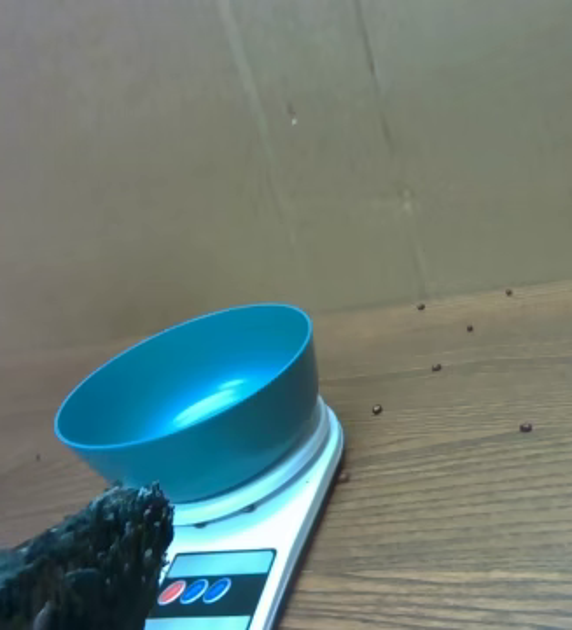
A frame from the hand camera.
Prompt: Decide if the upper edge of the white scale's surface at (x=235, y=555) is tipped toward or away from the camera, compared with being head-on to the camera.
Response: Away.

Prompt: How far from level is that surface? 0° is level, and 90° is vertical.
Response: 6 deg.

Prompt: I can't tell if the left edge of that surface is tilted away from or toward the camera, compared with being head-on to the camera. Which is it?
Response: Away.

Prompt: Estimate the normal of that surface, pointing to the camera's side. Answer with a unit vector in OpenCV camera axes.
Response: [-0.33, -0.84, -0.44]

